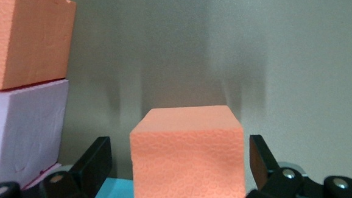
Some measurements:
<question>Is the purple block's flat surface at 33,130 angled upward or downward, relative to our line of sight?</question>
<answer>Down</answer>
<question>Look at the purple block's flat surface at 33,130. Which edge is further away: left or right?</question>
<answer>Right</answer>
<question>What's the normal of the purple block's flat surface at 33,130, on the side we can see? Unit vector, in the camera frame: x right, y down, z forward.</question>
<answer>(0.99, 0.15, -0.05)</answer>
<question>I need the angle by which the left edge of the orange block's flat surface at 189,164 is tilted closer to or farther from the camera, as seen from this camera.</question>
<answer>2 degrees farther</answer>
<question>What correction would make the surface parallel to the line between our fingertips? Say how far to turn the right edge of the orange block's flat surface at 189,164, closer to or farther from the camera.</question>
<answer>Turn it 1 degree farther from the camera</answer>
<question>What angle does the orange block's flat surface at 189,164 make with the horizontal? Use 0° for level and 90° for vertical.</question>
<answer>1 degree</answer>
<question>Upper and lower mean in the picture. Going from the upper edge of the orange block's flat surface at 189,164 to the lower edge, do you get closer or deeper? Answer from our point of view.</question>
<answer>Deeper</answer>
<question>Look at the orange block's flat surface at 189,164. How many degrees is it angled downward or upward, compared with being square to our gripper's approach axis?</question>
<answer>7 degrees up</answer>
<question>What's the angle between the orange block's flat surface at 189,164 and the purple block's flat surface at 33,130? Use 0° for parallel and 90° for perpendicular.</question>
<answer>89 degrees</answer>
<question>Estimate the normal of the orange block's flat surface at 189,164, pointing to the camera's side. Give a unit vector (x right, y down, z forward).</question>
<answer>(-0.09, 0.18, -0.98)</answer>
